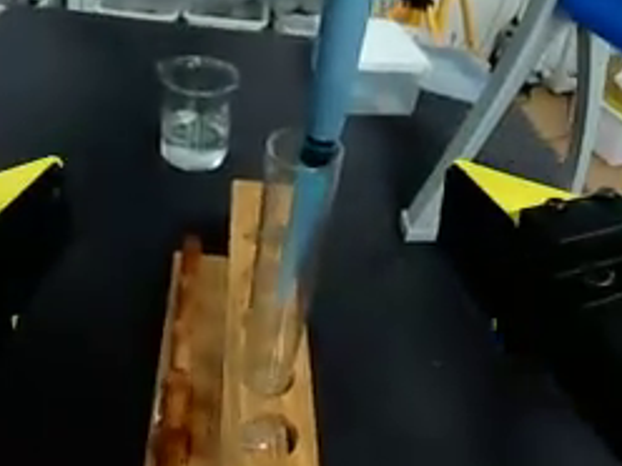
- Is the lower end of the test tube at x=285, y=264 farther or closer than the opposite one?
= Farther.
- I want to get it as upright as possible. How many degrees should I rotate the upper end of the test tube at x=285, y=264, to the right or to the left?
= Turn it to the right by 2°.
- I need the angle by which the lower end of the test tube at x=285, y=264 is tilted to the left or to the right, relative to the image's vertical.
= To the left by 10°.
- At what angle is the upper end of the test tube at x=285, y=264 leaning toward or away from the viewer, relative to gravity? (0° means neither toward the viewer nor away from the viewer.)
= 0°.
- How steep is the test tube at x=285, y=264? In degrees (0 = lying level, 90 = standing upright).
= 88°.
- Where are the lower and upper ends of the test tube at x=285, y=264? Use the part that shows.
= x=261, y=395 and x=307, y=131
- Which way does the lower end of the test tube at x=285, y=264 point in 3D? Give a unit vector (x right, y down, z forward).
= [-0.13, 0.73, 0.67]
